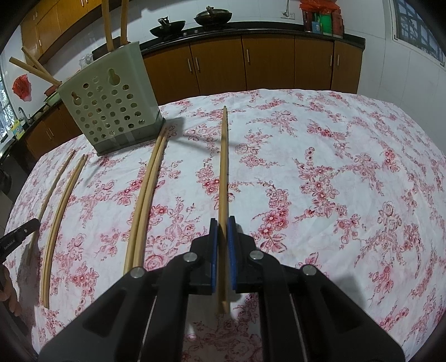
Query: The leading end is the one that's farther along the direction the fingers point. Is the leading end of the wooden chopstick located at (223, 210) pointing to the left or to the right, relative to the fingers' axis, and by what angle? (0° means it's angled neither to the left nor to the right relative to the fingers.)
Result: To the right by 1°
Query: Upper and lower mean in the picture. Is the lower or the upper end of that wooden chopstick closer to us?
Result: The lower end
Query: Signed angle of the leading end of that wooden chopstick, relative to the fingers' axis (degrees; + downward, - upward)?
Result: -35
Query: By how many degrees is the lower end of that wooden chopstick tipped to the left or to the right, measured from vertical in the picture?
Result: To the left by 1°
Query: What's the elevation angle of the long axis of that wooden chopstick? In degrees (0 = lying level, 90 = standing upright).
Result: 0°
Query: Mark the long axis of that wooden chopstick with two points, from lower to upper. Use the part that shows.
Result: (221, 313) and (224, 105)
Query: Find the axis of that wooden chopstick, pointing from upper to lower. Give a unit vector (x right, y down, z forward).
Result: (-0.02, 0.76, -0.65)
